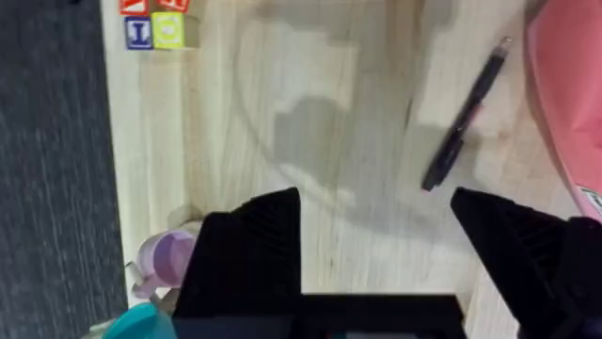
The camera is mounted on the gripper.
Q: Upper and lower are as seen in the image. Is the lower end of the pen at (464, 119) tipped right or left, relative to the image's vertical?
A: left
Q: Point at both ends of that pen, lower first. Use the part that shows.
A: (427, 191) and (507, 37)
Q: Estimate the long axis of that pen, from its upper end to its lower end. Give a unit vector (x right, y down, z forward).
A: [-0.32, 0.89, 0.33]
